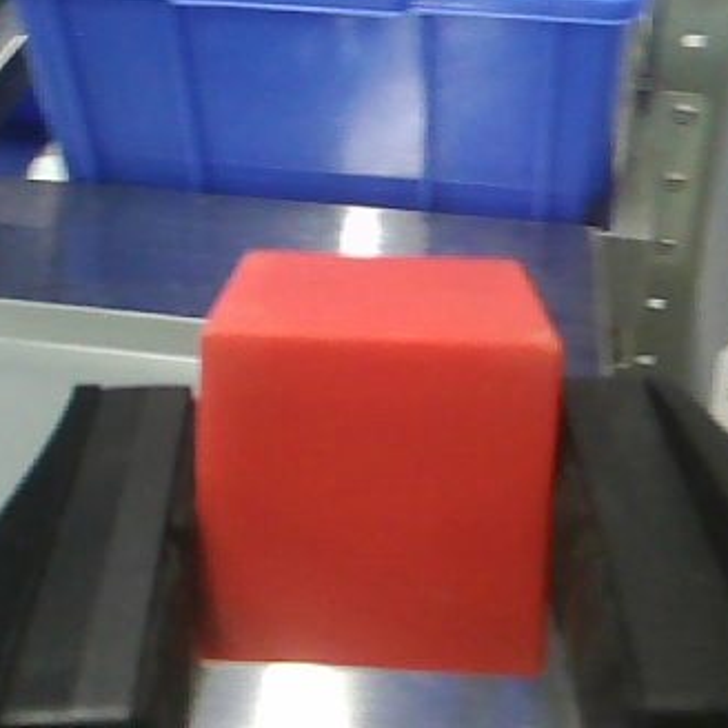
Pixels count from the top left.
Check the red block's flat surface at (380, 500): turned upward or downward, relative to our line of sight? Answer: Down.
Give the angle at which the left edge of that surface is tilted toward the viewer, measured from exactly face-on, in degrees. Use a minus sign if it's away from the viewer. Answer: 4
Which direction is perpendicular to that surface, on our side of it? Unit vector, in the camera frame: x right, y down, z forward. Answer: (0.05, 0.42, -0.90)
